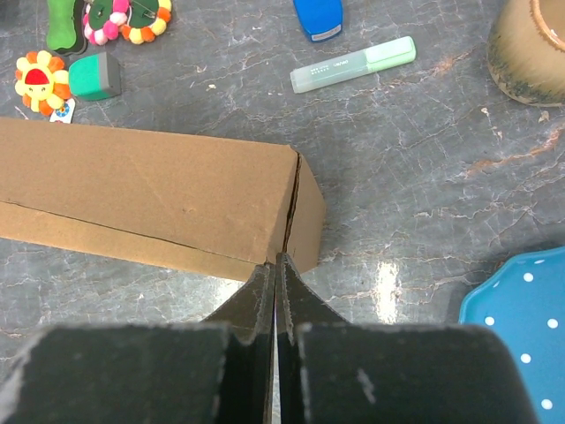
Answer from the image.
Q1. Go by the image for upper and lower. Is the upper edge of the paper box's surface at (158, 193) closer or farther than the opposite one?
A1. Farther.

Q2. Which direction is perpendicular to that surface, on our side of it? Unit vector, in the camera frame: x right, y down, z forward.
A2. x=-0.07, y=-0.40, z=-0.91

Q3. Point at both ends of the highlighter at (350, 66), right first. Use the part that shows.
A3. (415, 47) and (291, 83)

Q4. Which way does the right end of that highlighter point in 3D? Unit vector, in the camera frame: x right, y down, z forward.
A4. x=0.96, y=-0.21, z=-0.20

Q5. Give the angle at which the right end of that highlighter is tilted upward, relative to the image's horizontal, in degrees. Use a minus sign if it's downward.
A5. 16

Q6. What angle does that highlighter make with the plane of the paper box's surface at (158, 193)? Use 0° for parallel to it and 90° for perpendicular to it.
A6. 12 degrees.

